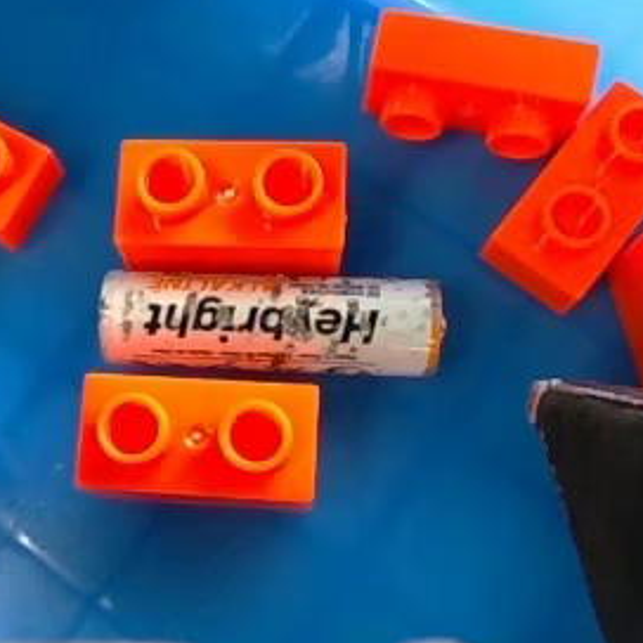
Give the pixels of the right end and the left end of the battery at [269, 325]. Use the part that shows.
[445, 334] and [97, 318]
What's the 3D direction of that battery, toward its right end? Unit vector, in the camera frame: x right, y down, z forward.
x=1.00, y=0.05, z=0.07
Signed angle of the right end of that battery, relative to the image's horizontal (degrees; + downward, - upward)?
3
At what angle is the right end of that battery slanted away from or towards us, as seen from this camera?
1° away.
